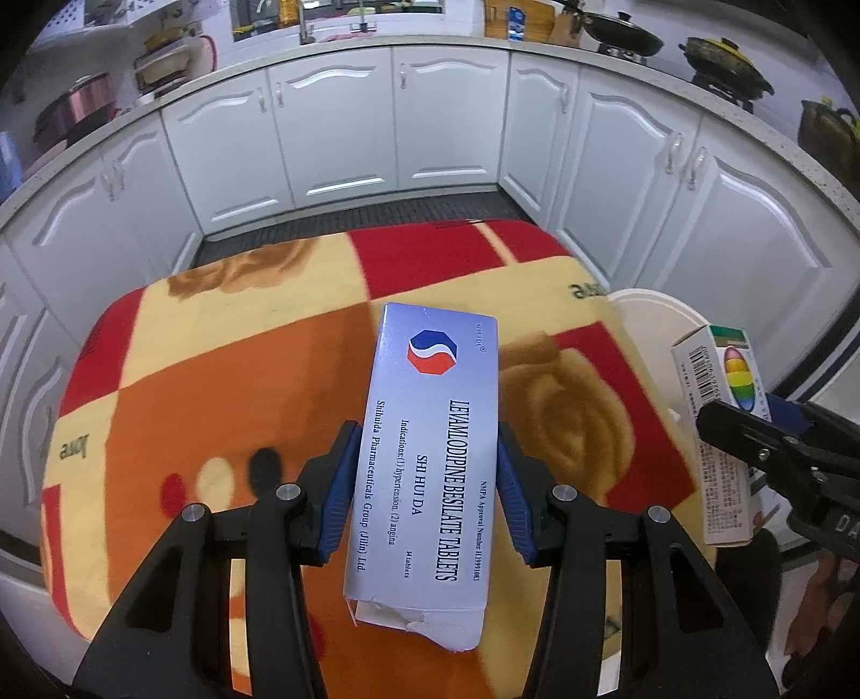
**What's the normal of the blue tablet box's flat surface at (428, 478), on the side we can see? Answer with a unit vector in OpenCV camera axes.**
[0.10, -0.46, -0.88]

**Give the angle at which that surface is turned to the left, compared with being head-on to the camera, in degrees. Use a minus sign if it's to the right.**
-6

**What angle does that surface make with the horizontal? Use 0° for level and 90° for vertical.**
11 deg

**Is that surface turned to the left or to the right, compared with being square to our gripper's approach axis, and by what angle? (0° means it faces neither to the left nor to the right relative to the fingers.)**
6 deg right

